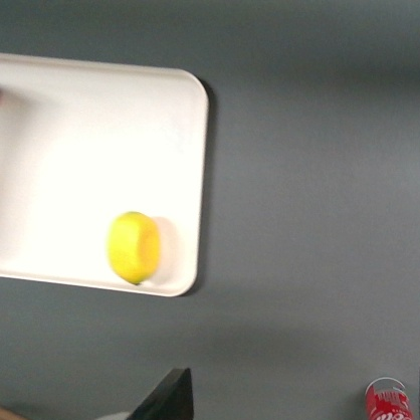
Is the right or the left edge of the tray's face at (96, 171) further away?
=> left
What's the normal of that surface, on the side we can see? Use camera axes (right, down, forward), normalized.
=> [-0.33, -0.01, -0.94]
